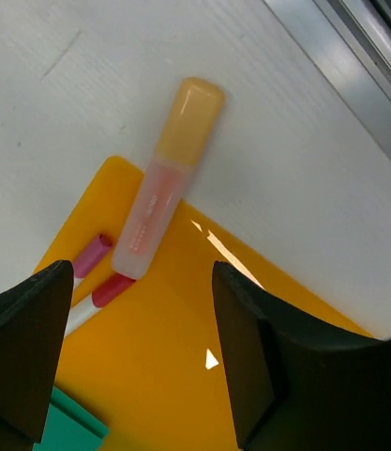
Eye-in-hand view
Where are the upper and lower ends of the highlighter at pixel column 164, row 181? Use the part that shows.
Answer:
column 208, row 81 and column 123, row 275
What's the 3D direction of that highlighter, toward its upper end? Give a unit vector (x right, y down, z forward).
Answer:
[0.42, -0.84, -0.34]
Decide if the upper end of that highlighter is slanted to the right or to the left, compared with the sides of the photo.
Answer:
right
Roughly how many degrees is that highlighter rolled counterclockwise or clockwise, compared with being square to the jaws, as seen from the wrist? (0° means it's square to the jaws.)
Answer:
25 degrees CW
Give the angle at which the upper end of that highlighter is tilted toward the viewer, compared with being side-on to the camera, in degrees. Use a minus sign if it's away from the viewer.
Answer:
17
